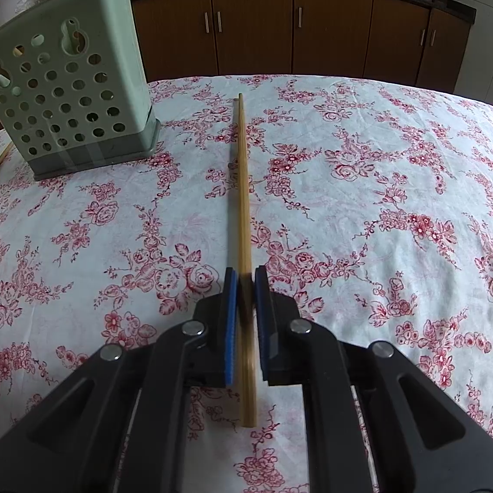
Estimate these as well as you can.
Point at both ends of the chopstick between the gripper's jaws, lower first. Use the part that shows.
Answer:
(248,427) and (241,93)
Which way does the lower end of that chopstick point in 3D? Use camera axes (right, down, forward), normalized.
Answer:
[0.02, 0.85, -0.52]
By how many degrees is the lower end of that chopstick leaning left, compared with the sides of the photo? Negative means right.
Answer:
-1
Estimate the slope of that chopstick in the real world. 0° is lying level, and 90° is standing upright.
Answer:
1 deg
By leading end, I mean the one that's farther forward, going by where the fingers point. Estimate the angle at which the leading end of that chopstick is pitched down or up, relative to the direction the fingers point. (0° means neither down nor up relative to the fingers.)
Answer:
36 deg up
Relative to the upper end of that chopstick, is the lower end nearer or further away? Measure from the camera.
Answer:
nearer
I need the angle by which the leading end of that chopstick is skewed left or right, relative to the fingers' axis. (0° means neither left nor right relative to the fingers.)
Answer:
1 deg left
